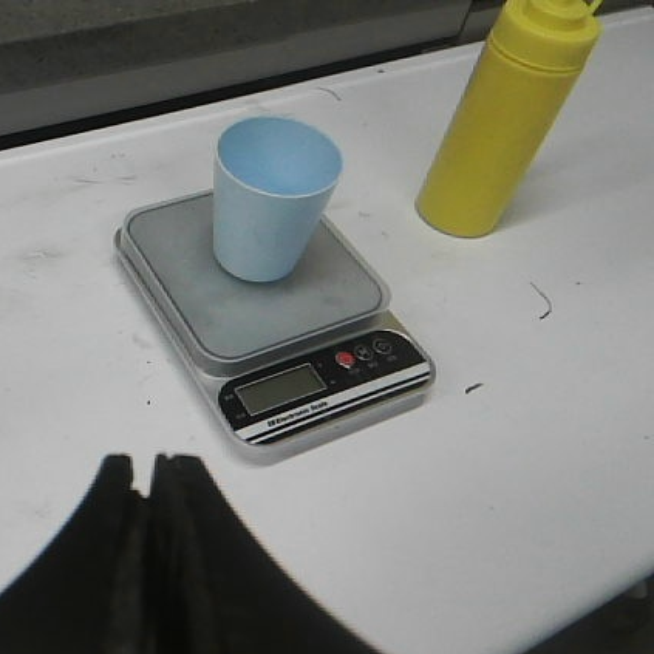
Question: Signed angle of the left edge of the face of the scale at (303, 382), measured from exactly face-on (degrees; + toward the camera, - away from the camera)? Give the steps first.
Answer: Normal (right, down, forward): (0.31, -0.57, -0.76)
Result: 20

